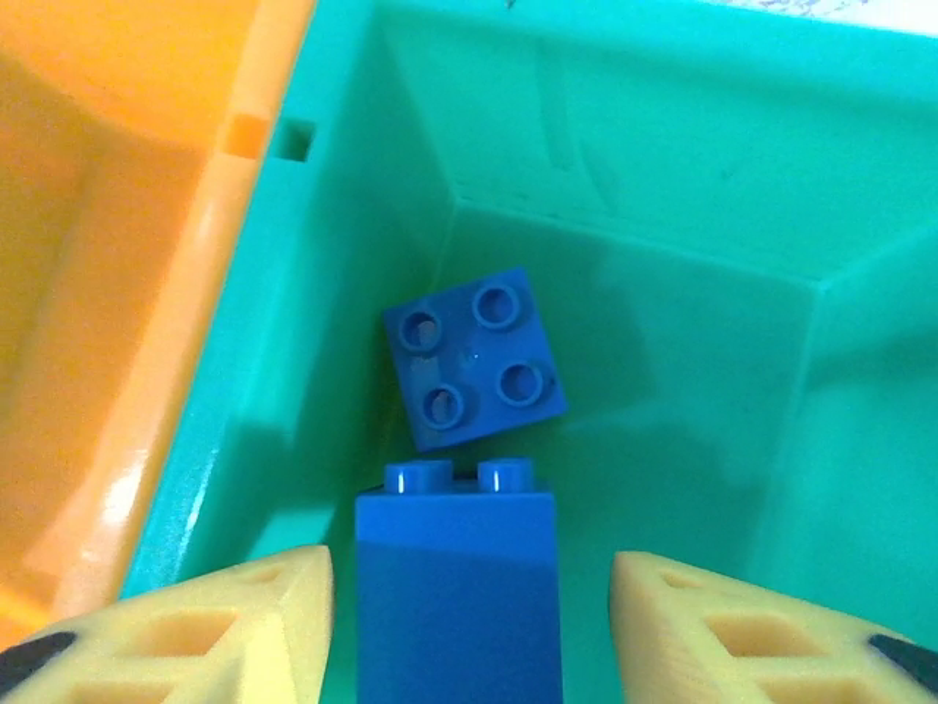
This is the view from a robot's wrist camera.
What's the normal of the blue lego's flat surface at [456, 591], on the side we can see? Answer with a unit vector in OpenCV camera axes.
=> x=-0.15, y=-0.13, z=-0.98
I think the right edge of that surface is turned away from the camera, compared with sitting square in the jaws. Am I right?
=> nope
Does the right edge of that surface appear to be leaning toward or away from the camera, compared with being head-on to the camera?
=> toward the camera
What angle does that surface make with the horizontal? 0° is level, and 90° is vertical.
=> 0 degrees
